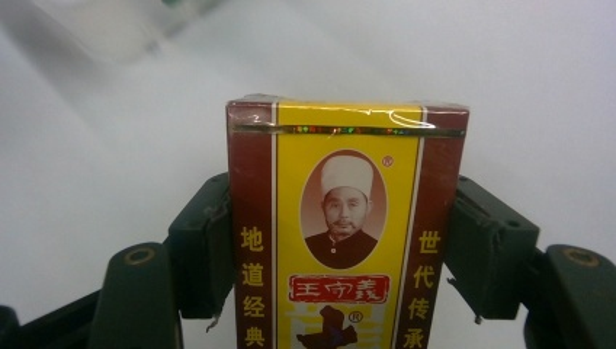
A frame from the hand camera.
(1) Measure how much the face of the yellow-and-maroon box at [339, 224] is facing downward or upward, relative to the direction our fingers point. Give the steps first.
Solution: Normal (right, down, forward): (0.02, 0.25, -0.97)
Fingers: (-0.01, -0.30, 0.96)
Result: 3 deg up.
